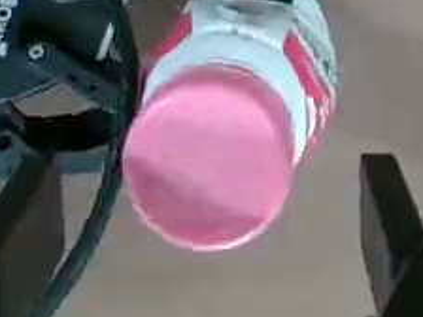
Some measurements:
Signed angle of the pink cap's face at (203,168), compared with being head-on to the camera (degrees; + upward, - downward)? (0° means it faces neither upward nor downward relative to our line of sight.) -14
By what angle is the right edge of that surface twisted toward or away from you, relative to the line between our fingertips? 3 degrees away from me
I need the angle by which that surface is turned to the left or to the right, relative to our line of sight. 2 degrees to the left
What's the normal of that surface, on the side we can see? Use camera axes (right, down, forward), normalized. x=-0.02, y=0.22, z=-0.97
